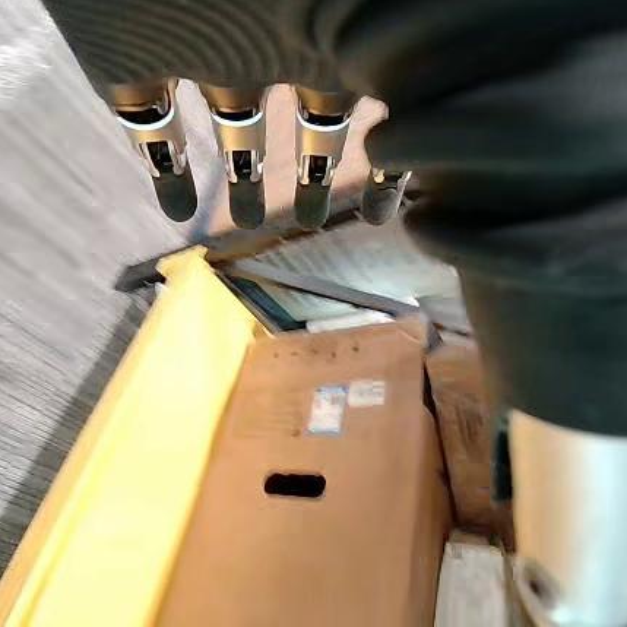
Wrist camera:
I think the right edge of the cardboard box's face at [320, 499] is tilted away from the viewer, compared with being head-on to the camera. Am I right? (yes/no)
no
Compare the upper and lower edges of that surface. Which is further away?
the upper edge
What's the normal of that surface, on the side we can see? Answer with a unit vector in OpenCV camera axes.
x=-0.47, y=-0.60, z=-0.65
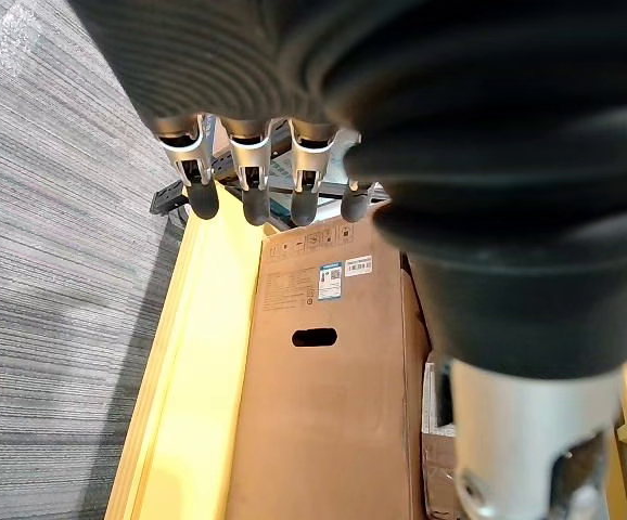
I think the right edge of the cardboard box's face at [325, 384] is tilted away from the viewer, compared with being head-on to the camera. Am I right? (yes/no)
no
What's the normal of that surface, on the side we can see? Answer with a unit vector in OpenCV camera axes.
x=-0.54, y=-0.39, z=-0.74
